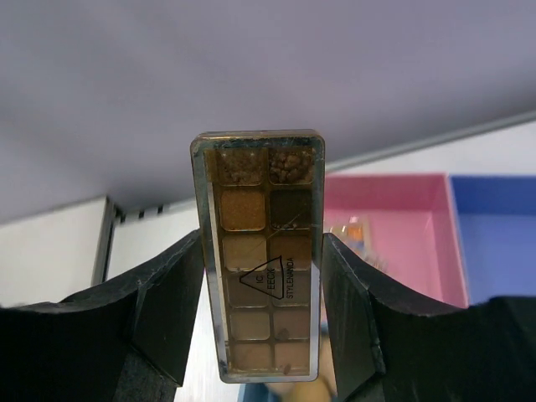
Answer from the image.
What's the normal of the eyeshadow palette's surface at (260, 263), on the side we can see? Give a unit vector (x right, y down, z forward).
x=-0.01, y=0.33, z=-0.94

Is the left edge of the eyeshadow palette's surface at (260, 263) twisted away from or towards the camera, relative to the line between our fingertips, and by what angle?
Towards the camera by 1°

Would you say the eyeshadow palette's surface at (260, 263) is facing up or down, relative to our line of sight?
Down

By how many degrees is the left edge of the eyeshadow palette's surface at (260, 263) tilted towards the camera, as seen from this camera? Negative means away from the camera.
-2

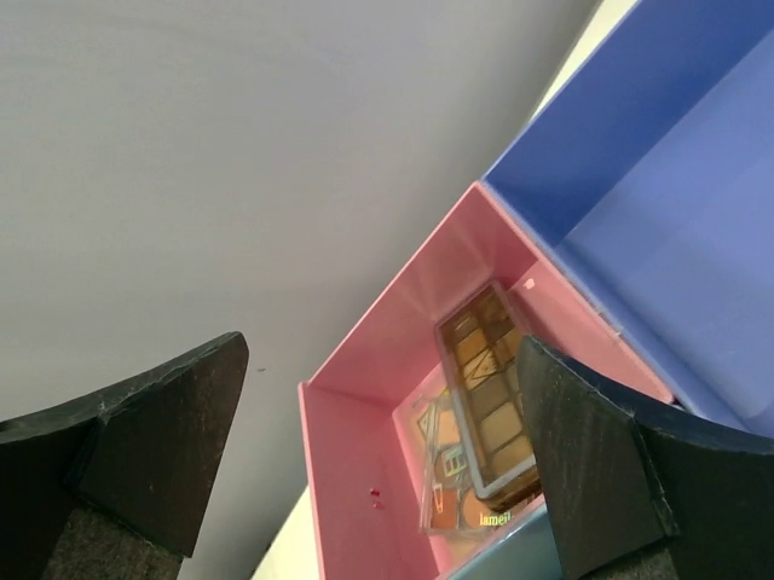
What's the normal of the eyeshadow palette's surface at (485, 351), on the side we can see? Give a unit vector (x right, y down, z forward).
x=-0.71, y=-0.56, z=-0.43

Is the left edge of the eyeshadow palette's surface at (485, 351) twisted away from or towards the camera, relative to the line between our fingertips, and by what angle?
Away from the camera by 44°

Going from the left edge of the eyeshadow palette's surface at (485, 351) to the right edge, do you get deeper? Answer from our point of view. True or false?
False

